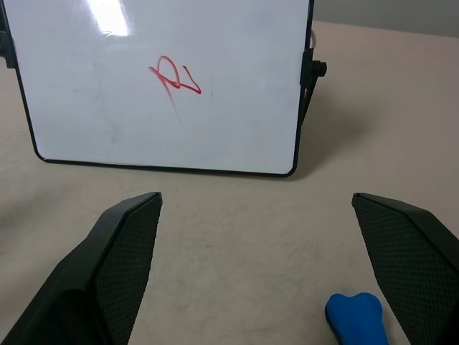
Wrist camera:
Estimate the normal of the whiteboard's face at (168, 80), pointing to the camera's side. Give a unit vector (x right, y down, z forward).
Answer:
(-0.10, 0.34, -0.93)
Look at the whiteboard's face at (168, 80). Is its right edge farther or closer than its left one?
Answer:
closer
